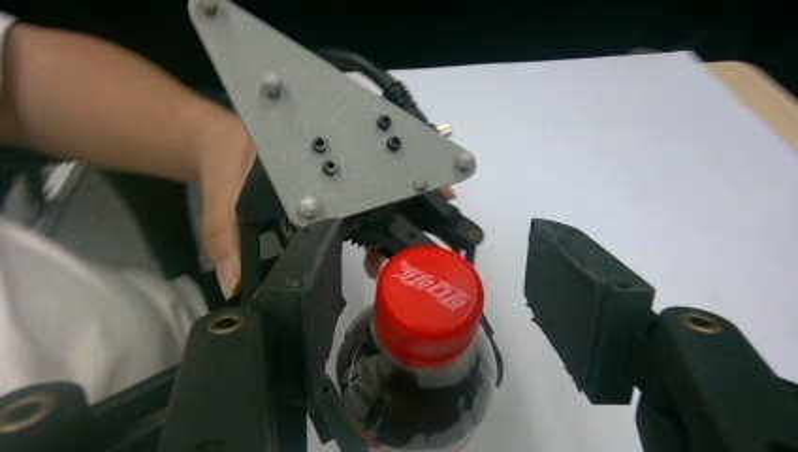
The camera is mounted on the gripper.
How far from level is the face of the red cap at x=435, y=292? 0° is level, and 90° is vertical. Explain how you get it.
Normal (right, down, forward): [0.03, -0.60, -0.80]
Up: [0.00, -0.61, -0.79]
Result: 2 degrees
